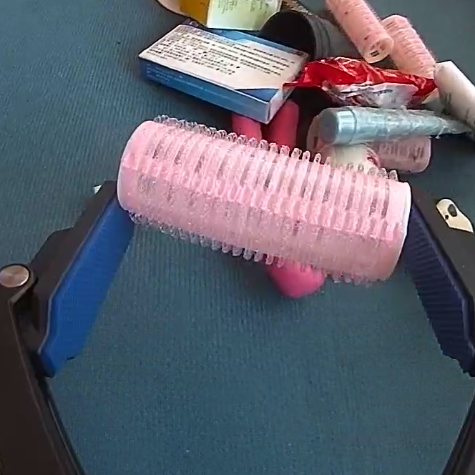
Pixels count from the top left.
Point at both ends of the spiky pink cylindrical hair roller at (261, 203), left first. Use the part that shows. (122, 154) and (403, 243)
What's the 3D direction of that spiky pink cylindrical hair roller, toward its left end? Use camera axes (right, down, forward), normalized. (-0.94, -0.32, 0.12)
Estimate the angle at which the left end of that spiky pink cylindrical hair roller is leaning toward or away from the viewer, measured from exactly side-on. 6° away
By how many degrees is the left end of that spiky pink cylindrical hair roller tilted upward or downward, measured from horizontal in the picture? 18° up
